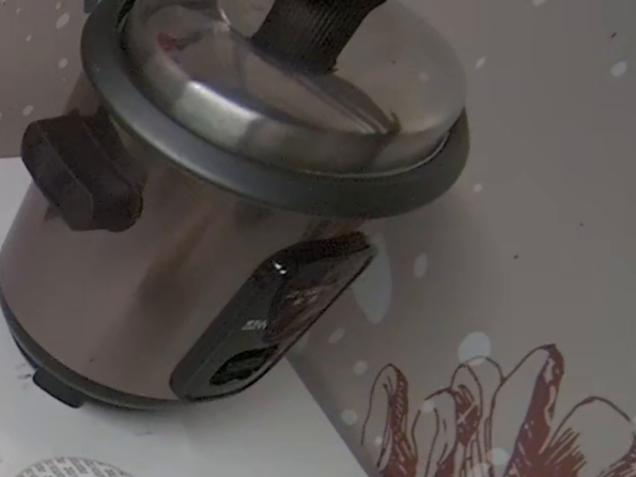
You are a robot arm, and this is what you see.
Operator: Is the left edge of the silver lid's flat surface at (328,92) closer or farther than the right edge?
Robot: closer
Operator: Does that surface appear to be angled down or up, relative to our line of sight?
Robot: up
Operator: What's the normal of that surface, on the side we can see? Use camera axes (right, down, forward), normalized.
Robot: [0.51, -0.66, -0.56]
